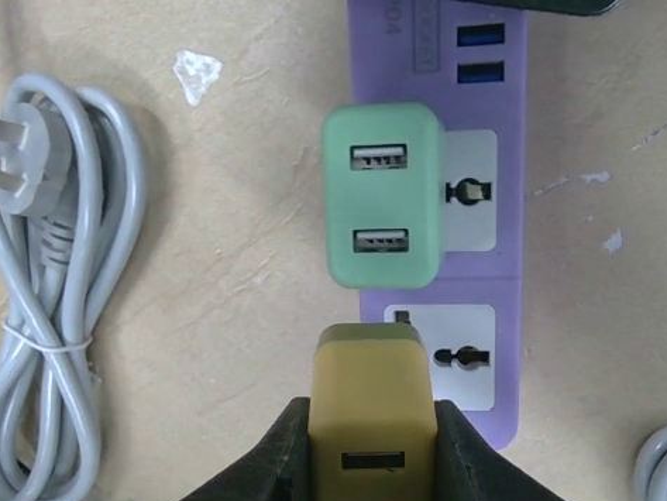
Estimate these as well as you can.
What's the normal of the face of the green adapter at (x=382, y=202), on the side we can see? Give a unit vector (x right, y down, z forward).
(-0.11, 0.17, -0.98)
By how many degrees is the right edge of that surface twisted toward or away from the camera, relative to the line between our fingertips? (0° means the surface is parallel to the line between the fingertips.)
toward by 2°
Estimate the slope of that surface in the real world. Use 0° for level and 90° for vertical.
8°
